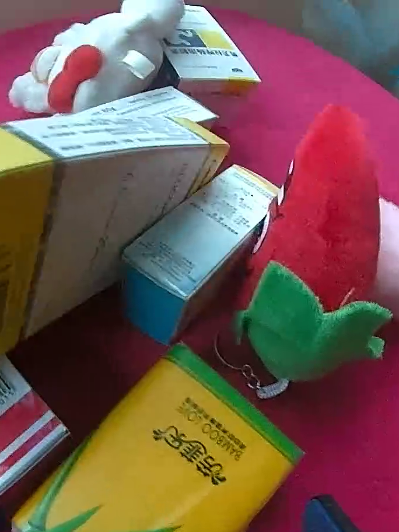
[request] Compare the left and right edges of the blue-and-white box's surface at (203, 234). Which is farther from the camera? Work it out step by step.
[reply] Normal (right, down, forward): [0.26, -0.57, -0.78]
Result: right
